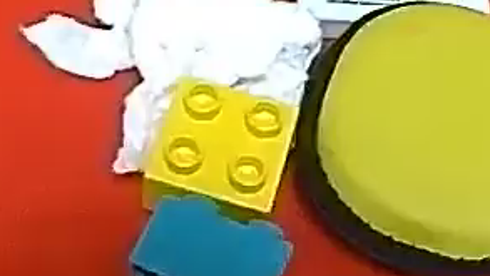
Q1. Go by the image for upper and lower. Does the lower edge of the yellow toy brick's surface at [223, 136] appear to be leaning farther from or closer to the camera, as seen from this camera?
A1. closer

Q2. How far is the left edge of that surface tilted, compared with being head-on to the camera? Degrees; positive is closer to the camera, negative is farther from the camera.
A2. 5

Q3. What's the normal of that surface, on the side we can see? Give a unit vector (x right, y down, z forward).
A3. x=0.09, y=-0.46, z=-0.89

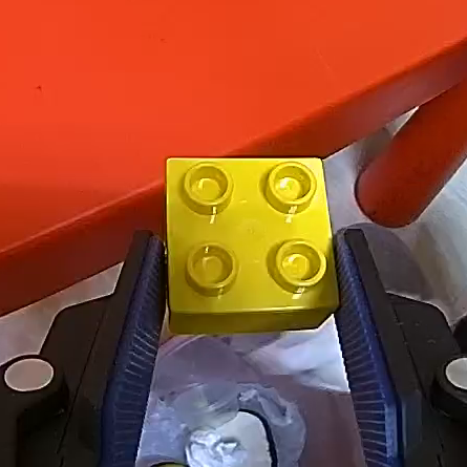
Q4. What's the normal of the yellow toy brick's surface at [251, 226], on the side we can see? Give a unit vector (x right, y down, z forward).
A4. x=0.08, y=-0.34, z=-0.94

